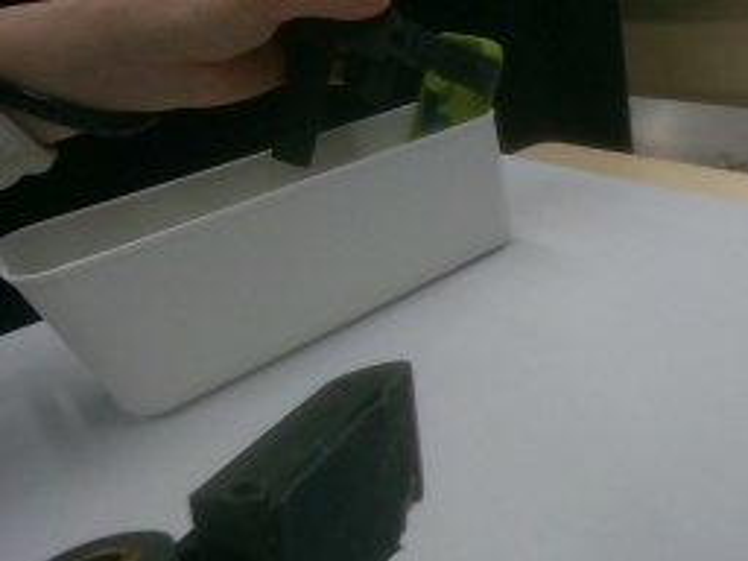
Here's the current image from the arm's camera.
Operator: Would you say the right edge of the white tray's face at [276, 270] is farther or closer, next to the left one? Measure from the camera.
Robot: Farther
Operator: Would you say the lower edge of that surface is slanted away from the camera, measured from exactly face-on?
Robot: Yes
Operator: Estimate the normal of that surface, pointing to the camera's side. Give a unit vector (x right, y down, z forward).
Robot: [0.42, 0.28, -0.86]
